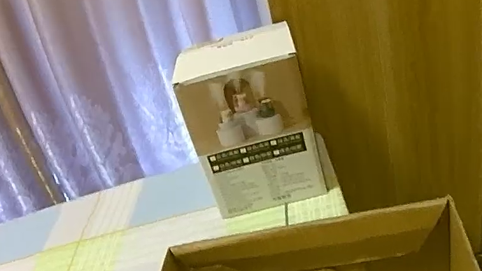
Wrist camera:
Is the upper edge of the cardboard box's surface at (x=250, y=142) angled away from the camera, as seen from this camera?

no

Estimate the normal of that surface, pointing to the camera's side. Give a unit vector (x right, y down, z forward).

(0.00, 0.46, -0.89)

